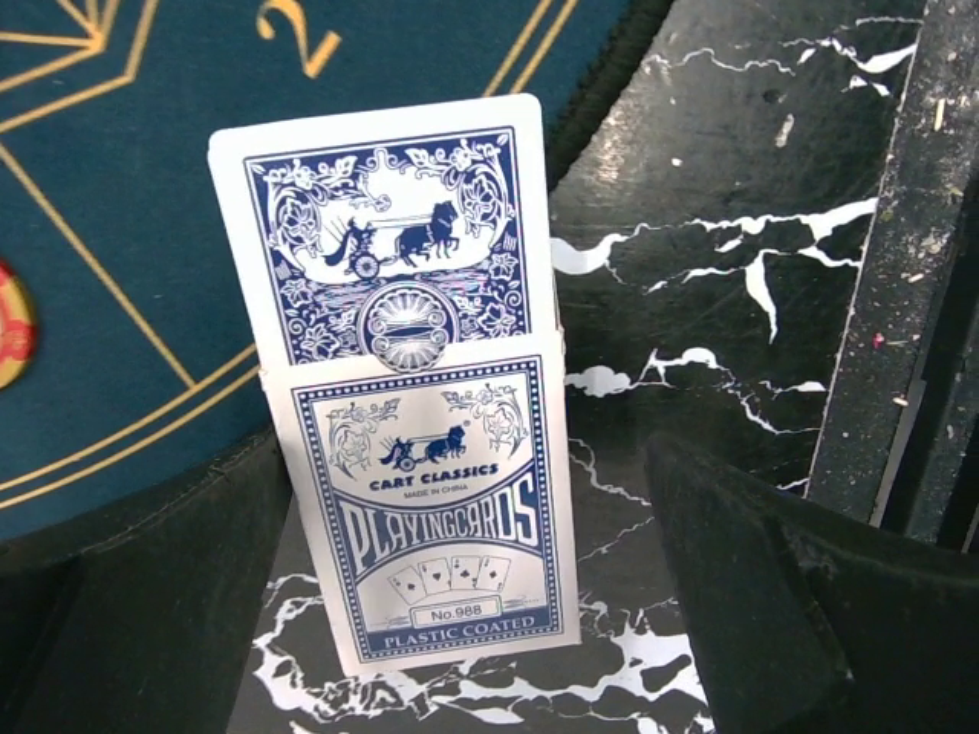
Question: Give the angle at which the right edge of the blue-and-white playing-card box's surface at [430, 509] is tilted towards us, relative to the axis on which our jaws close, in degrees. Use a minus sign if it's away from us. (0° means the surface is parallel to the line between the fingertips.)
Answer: -4

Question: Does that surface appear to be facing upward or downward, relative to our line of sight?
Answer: Down.

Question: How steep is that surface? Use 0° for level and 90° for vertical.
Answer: 2 deg.

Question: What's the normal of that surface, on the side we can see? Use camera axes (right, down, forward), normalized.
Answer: [0.09, 0.33, -0.94]

